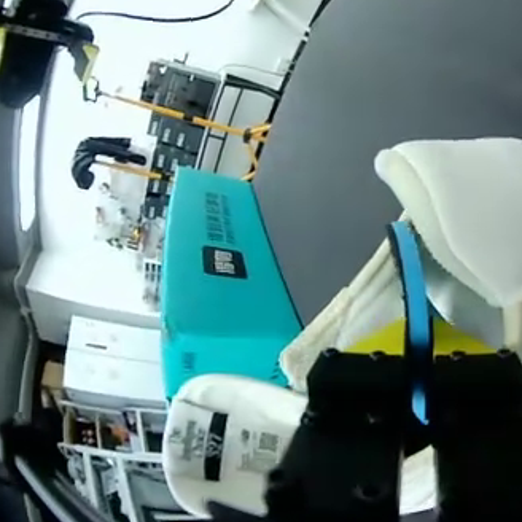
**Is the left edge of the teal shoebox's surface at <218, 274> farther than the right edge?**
no

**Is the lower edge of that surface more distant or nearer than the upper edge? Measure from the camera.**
nearer

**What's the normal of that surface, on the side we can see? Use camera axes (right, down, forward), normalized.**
[0.25, -0.79, -0.56]

